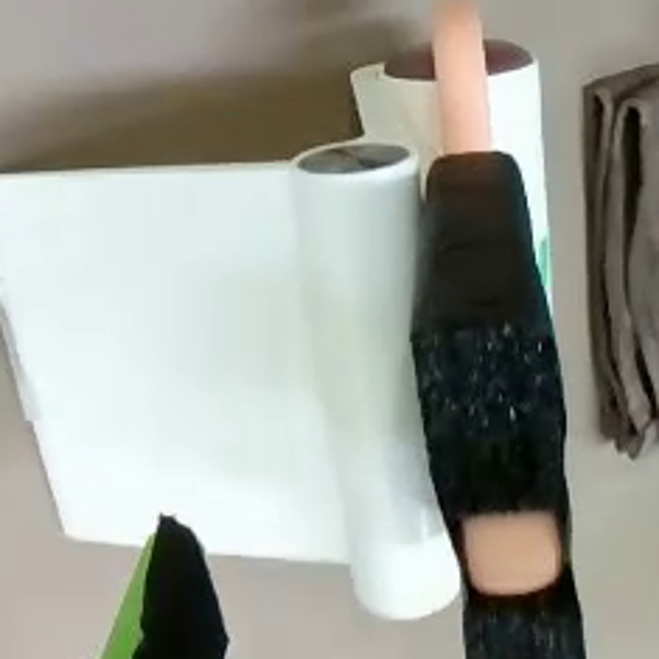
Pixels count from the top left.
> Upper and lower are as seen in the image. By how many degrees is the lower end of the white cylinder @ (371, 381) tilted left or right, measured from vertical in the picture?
right by 6 degrees
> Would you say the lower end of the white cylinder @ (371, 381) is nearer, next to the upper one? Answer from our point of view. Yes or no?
no
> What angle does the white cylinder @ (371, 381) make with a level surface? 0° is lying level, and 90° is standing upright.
1 degree
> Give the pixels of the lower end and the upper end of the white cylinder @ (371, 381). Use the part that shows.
(398, 620) and (348, 143)
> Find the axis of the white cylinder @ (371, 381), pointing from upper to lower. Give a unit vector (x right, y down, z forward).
[0.10, 0.91, 0.40]
